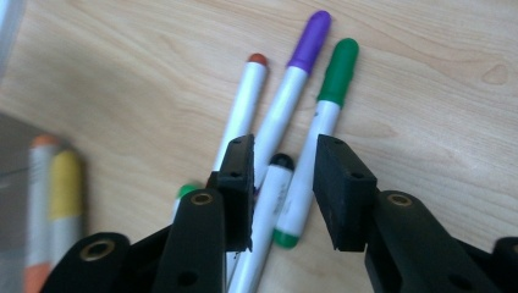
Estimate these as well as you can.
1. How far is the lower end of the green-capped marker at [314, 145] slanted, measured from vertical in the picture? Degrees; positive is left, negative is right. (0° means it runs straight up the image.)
18
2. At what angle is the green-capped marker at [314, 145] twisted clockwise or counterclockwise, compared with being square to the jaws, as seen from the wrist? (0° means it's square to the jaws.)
clockwise by 21°
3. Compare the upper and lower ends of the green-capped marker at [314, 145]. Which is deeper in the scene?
upper
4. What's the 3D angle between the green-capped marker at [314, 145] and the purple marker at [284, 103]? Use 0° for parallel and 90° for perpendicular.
4°
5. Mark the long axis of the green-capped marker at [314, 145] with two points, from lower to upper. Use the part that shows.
[282, 246] and [349, 38]
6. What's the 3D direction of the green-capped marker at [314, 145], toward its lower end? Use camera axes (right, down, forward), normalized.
(-0.33, 0.93, -0.15)
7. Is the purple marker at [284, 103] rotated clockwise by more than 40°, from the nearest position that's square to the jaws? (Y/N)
N
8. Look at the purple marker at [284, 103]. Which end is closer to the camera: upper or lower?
lower
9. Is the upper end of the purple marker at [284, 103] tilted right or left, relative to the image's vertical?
right
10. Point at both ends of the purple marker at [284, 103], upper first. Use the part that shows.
[324, 10] and [248, 186]
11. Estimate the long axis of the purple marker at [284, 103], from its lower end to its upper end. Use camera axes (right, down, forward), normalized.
(0.39, -0.91, 0.12)
